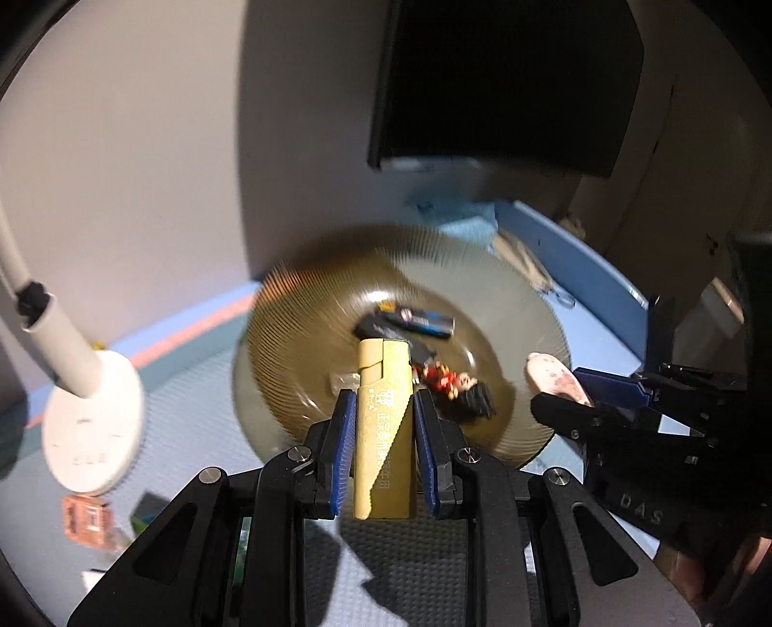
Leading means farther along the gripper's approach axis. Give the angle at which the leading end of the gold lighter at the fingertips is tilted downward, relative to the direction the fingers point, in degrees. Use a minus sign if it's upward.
-42

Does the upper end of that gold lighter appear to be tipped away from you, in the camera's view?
yep

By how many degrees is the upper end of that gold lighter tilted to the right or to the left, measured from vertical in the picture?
2 degrees right

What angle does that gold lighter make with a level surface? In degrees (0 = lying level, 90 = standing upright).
9 degrees

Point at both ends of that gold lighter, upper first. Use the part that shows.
(x=386, y=338) and (x=381, y=519)

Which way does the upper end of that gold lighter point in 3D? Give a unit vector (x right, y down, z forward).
[0.02, -0.82, 0.57]

